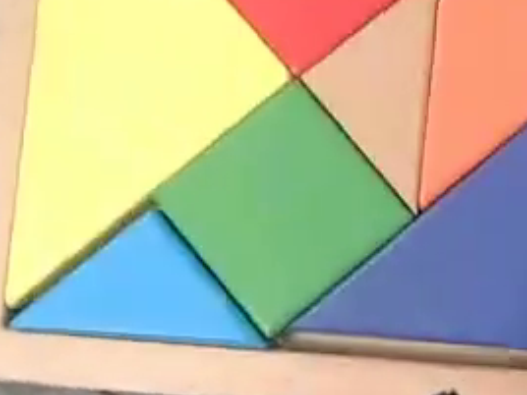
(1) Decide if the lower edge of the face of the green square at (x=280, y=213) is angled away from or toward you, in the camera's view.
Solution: toward
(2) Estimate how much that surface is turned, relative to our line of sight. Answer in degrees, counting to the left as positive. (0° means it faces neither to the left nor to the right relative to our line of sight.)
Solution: 14
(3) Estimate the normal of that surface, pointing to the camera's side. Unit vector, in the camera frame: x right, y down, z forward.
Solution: (-0.25, -0.16, -0.95)
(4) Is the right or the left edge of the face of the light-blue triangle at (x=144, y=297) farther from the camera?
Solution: left
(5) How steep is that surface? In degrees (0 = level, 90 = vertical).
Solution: 1 deg
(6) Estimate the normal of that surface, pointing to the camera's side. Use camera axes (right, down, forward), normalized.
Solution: (-0.27, -0.16, -0.95)
